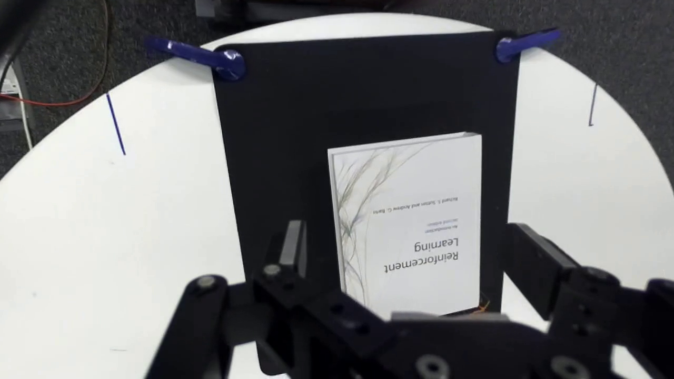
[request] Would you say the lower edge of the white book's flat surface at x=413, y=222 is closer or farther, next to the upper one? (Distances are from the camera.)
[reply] Farther.
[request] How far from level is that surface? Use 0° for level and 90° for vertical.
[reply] 1 degree.
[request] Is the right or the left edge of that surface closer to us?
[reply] The left edge.
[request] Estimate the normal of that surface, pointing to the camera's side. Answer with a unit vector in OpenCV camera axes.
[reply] [0.25, 0.26, -0.93]
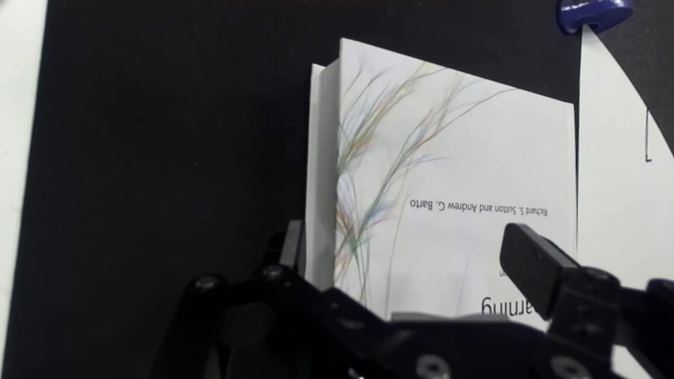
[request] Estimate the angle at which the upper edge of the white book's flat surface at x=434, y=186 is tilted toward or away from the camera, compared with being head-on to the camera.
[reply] Away from the camera by 5 degrees.
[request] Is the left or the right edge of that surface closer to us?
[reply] The left edge.
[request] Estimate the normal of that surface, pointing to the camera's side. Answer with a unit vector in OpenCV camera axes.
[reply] [0.47, -0.05, -0.88]
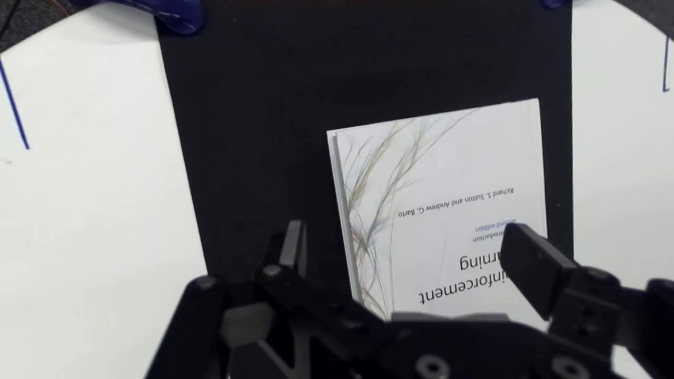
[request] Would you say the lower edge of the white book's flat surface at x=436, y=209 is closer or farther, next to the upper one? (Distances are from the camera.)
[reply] Farther.
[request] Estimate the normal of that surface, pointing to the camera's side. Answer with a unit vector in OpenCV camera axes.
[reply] [0.25, 0.13, -0.96]
